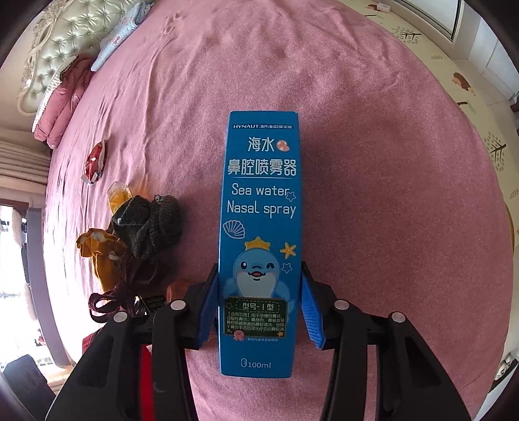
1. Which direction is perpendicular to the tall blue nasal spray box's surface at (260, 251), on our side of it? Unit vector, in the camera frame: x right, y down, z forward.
x=-0.05, y=-0.18, z=-0.98
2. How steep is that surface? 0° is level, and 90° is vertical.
19°
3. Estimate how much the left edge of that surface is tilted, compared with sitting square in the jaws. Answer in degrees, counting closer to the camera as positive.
-3
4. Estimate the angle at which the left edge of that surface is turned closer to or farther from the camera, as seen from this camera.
farther by 2°
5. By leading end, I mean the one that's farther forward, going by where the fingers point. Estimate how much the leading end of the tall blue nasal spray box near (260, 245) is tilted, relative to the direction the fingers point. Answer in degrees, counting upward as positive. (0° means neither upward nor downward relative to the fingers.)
67
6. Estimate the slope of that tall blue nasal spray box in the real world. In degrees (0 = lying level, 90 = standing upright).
3°
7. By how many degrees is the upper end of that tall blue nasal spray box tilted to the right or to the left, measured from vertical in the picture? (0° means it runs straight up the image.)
right by 2°
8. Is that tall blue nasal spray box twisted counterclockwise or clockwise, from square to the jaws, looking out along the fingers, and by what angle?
CW by 2°
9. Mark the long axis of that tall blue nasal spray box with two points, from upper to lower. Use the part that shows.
(263, 110) and (255, 378)
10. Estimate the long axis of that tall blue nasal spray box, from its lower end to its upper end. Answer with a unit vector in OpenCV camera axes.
x=0.03, y=-0.98, z=0.18
